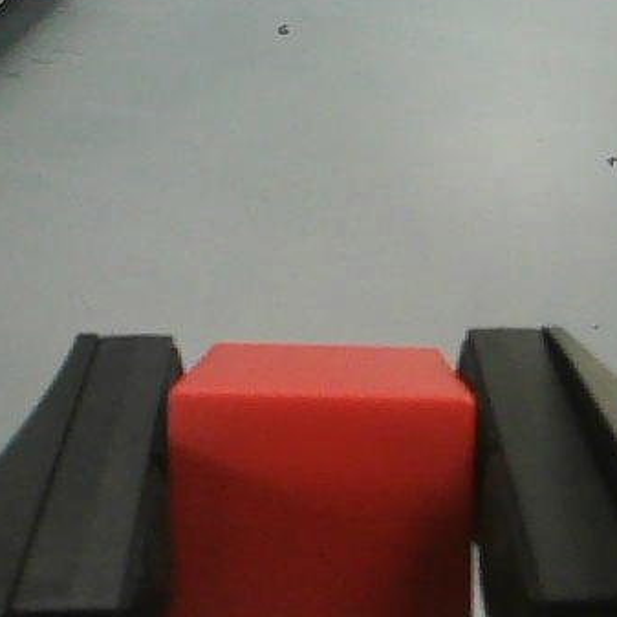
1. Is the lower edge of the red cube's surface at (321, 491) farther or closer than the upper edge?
Farther
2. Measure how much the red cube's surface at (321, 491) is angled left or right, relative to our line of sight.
0°
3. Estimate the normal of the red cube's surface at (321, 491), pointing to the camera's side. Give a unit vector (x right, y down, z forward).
x=-0.01, y=0.37, z=-0.93
